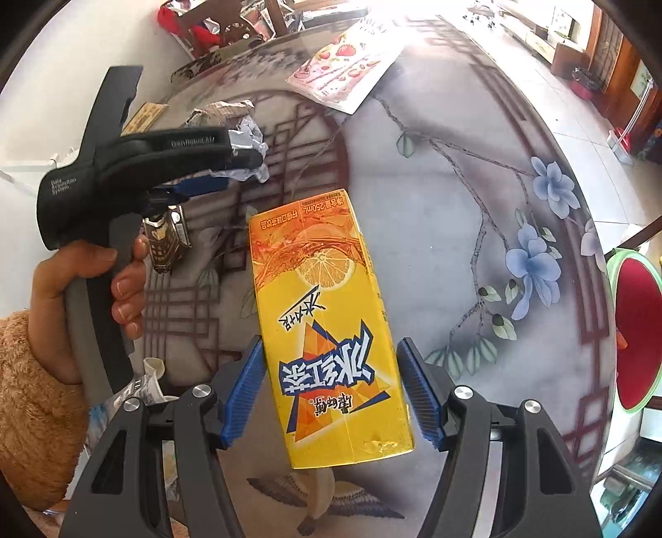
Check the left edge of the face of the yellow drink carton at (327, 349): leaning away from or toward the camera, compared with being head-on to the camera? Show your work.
Normal (right, down, forward): (-0.18, -0.38, -0.91)
Result: Away
